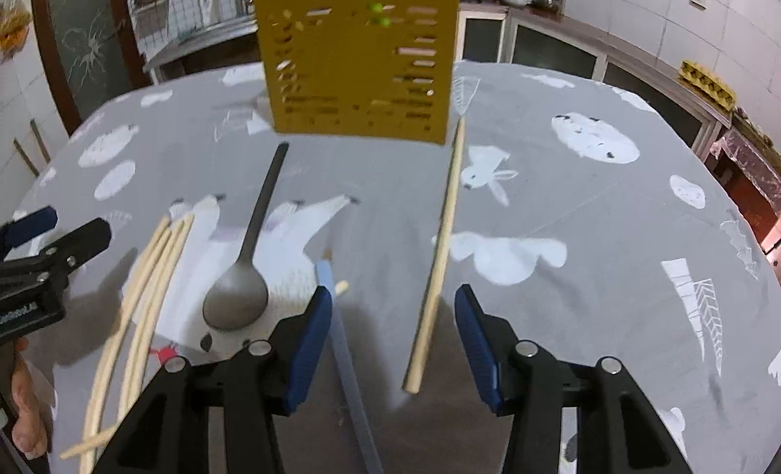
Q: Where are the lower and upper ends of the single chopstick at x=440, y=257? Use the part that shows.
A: x=409, y=394 and x=462, y=117
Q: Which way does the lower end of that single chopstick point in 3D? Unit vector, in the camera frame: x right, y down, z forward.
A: (-0.25, 0.75, -0.61)
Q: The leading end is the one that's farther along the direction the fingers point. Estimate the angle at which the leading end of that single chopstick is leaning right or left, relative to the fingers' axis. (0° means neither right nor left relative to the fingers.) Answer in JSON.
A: {"direction": "right", "degrees": 17}
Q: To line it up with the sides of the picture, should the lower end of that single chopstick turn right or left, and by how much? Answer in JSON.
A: {"turn": "right", "degrees": 11}
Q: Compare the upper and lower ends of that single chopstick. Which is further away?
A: Upper.
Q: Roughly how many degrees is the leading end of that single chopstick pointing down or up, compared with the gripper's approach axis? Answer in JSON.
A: {"direction": "up", "degrees": 31}
